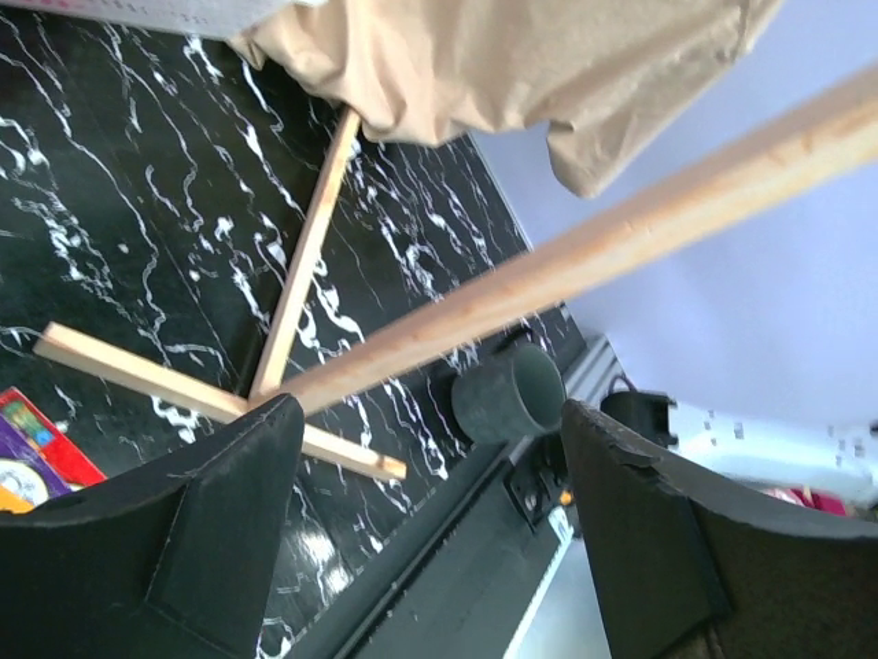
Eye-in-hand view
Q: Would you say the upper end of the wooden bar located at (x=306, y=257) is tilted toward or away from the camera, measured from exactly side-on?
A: away
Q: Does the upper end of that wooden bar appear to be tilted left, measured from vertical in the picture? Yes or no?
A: no
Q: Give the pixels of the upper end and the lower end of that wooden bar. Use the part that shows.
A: (x=353, y=109) and (x=261, y=401)
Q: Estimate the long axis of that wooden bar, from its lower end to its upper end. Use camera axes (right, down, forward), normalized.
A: (0.10, -0.83, 0.55)
